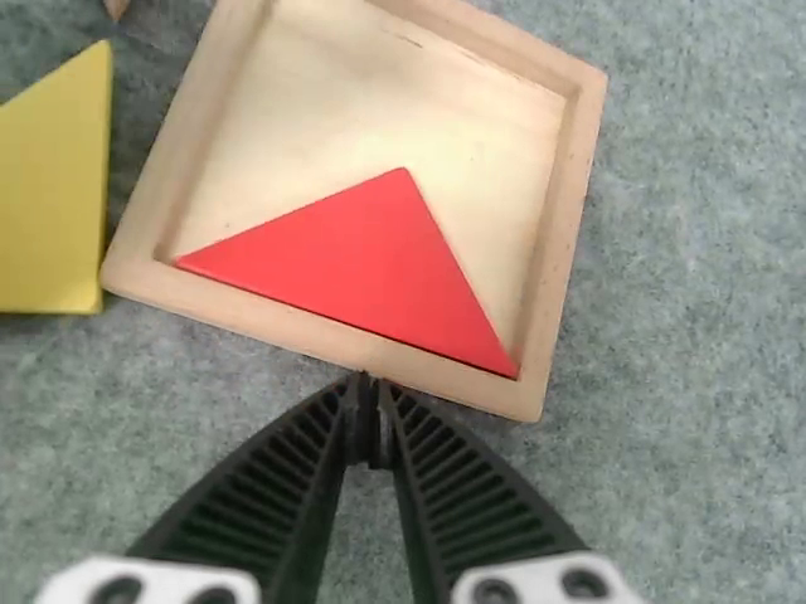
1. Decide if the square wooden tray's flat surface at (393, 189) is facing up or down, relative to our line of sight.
up
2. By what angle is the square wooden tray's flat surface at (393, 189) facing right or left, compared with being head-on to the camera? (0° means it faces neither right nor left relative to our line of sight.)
right by 19 deg
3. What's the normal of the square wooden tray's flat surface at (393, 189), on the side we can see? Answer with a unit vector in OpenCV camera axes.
[0.31, -0.24, -0.92]
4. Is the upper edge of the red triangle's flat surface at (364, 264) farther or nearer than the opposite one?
farther
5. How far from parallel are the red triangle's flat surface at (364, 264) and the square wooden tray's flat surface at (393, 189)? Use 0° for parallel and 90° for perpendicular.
2 deg
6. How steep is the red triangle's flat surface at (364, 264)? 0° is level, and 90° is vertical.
3 deg
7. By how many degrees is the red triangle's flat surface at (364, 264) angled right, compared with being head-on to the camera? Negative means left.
16
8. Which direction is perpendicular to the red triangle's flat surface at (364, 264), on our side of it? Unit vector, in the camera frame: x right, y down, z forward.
[0.33, -0.22, -0.92]
